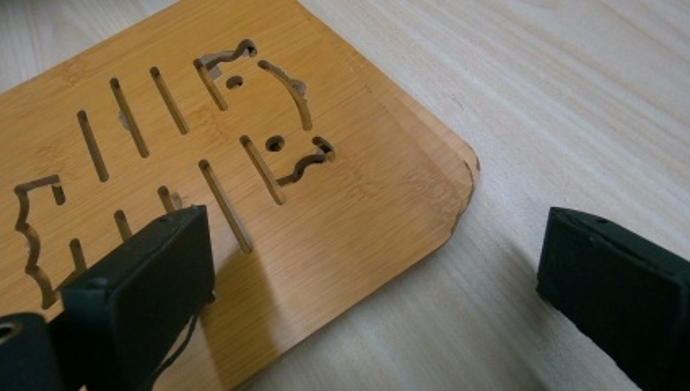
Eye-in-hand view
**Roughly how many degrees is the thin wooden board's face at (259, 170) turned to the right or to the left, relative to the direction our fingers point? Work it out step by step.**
Normal (right, down, forward): [-0.11, -0.38, -0.92]
Fingers: [-0.01, -0.31, 0.95]
Result: To the left by 9°.

